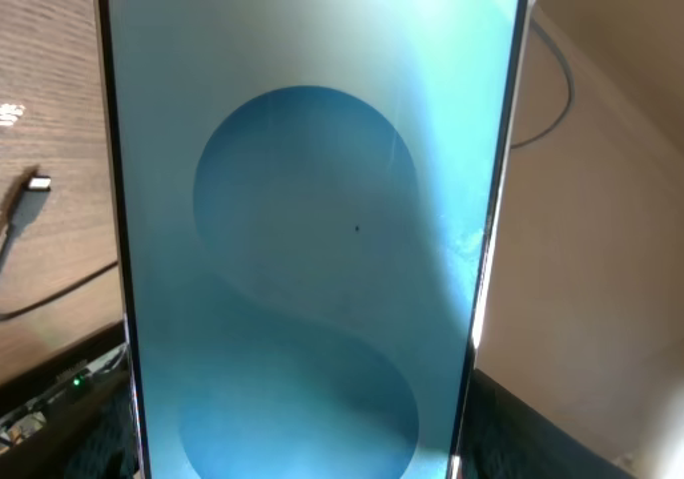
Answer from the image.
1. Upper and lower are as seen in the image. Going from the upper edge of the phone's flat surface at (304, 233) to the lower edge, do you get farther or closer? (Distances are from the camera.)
farther
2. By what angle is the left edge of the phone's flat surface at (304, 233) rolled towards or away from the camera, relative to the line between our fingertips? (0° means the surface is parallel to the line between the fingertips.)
1° away
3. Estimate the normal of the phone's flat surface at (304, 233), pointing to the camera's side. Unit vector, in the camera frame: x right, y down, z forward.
[0.08, 0.27, -0.96]
